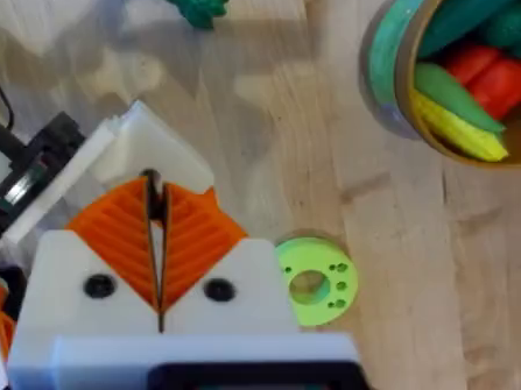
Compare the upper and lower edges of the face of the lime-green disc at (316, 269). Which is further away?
the lower edge
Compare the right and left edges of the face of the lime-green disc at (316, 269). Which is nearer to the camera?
the left edge
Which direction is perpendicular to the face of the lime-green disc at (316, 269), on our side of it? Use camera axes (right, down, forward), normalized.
[0.18, 0.35, -0.92]
